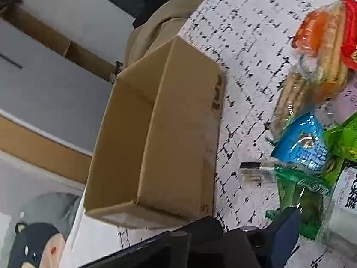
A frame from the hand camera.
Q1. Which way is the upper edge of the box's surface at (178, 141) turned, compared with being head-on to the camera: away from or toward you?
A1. Away from me

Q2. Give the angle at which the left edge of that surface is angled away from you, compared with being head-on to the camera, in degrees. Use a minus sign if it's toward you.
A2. -38

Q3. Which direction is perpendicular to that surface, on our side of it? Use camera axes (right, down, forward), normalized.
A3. [0.60, -0.25, -0.76]

